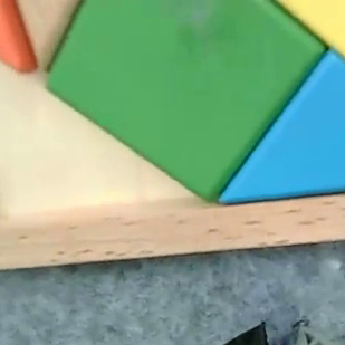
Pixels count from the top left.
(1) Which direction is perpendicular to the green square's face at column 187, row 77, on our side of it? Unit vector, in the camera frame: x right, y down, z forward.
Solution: [-0.27, 0.32, -0.91]
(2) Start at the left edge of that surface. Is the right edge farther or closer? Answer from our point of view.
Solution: closer
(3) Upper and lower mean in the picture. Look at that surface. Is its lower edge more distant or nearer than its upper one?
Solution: more distant
